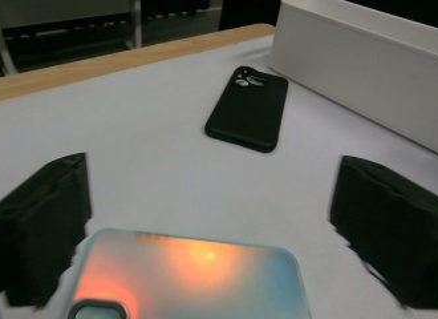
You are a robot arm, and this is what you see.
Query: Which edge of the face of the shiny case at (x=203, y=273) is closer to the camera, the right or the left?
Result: Left
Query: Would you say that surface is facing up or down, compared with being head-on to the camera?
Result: Up
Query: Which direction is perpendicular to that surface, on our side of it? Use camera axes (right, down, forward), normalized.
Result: [0.17, -0.69, -0.70]
